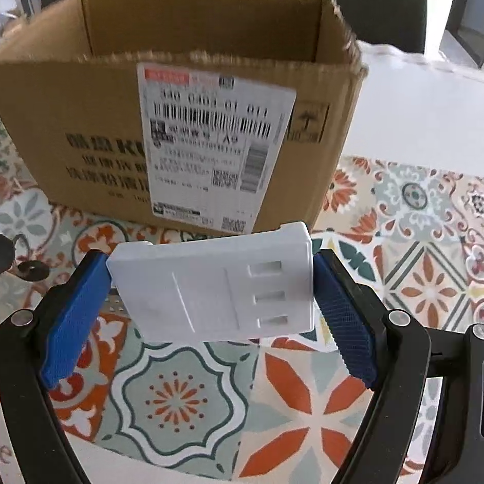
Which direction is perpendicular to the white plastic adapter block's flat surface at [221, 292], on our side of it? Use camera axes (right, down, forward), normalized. x=0.01, y=0.53, z=-0.85
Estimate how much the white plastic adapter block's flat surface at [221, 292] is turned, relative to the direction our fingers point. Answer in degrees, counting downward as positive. 4
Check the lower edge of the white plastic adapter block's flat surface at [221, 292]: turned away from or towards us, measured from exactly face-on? Away from us
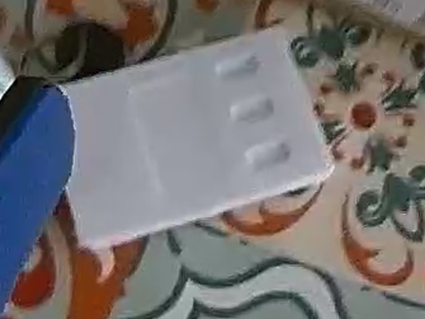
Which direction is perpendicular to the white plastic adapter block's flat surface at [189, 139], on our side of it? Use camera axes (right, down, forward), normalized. x=-0.06, y=-0.22, z=-0.97
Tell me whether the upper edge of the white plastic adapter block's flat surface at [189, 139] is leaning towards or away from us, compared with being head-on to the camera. Away from us
